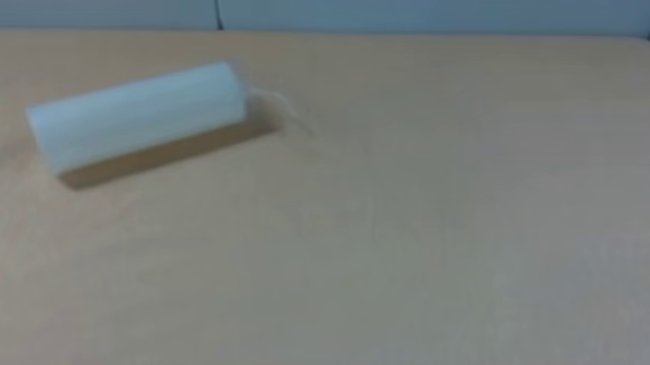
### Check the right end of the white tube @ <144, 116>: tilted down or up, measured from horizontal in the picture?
up

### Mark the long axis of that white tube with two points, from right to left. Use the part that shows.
<244, 90> and <37, 144>

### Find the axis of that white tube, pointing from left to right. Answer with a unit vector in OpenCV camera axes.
(0.90, -0.30, 0.31)

